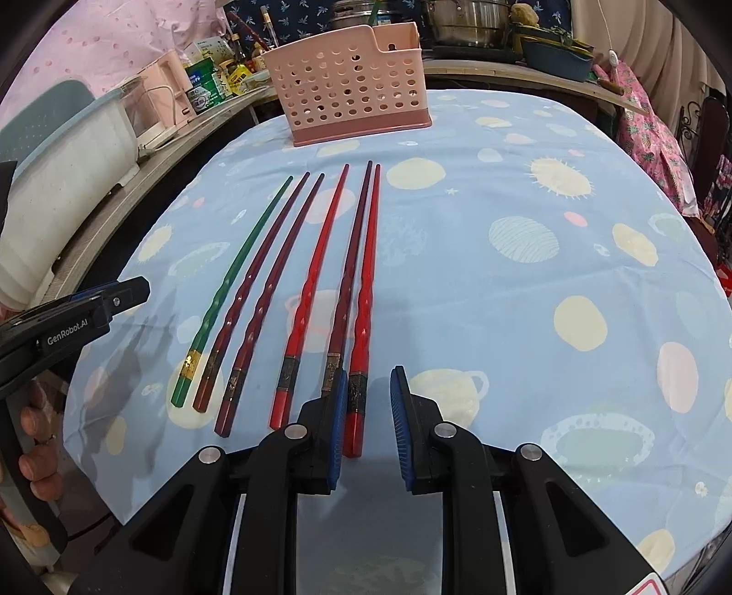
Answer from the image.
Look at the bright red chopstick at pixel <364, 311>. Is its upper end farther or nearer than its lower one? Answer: farther
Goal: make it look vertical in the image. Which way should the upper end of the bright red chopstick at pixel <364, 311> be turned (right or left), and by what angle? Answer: turn it left by 5°
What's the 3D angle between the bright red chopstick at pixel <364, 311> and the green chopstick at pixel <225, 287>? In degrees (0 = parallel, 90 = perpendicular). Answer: 7°
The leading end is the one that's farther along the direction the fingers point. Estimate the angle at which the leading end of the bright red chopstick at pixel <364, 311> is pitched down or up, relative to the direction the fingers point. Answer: up by 41°
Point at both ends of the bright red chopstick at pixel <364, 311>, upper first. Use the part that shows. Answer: <378, 164> and <350, 457>
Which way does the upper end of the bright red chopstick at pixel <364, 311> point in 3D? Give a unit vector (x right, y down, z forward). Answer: (0.07, -0.80, 0.59)
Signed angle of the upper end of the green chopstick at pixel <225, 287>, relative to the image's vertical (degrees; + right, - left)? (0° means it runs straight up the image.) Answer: 27
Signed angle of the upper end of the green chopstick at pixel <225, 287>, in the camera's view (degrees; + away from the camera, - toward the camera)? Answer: 31
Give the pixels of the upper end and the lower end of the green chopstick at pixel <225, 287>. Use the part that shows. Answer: <292, 176> and <175, 406>
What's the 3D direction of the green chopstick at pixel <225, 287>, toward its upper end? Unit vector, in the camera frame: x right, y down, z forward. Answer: (0.18, -0.81, 0.55)
